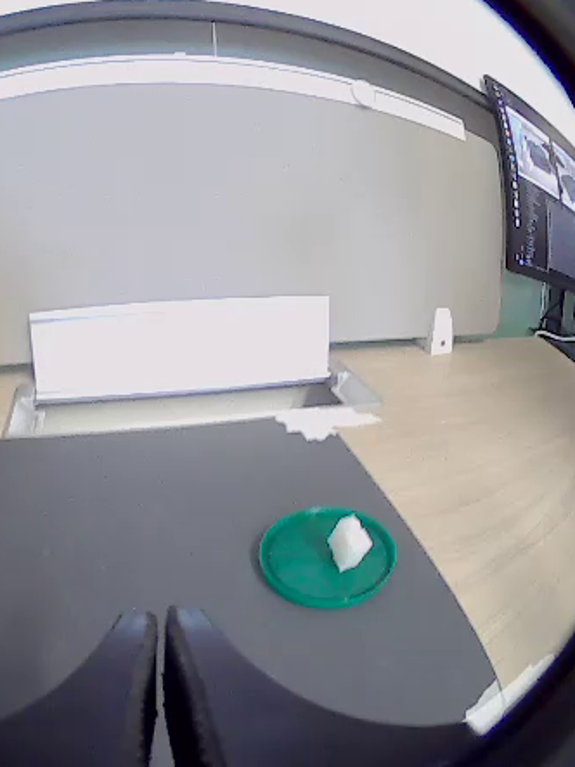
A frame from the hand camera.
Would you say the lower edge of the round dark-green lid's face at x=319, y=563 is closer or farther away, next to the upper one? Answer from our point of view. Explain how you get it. Normal (right, down, forward): x=0.07, y=-0.90, z=-0.44
Result: Closer.
